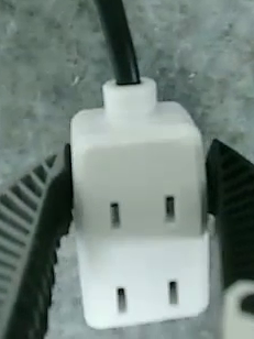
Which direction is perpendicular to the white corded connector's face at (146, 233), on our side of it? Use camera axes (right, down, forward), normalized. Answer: [0.02, 0.39, -0.92]
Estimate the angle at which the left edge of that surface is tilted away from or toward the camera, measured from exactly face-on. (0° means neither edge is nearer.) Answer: Toward by 4 degrees.
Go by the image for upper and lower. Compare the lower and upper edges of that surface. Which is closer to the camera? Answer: Upper.
